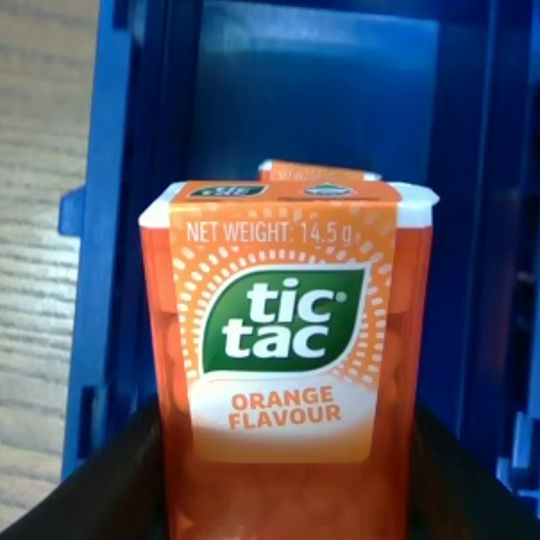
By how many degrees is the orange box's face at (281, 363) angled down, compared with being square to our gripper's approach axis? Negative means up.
-16
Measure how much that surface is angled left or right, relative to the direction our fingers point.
right by 1°
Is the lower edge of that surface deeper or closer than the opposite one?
deeper
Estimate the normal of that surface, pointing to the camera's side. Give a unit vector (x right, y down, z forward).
x=-0.02, y=0.27, z=-0.96
